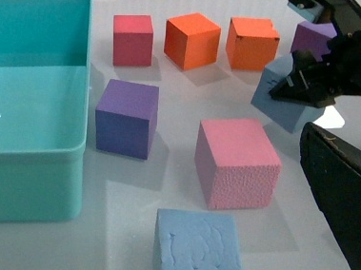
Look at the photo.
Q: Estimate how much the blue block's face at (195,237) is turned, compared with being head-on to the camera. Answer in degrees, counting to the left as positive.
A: -10
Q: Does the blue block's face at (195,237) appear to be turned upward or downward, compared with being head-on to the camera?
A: upward
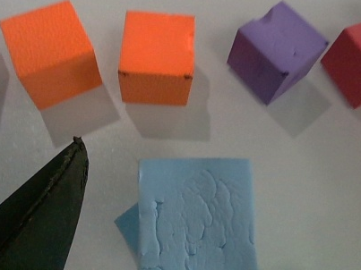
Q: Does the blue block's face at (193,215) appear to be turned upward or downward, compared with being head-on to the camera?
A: upward
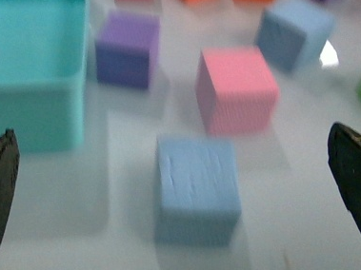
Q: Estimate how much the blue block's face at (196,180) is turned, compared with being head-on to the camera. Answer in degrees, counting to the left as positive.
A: -8
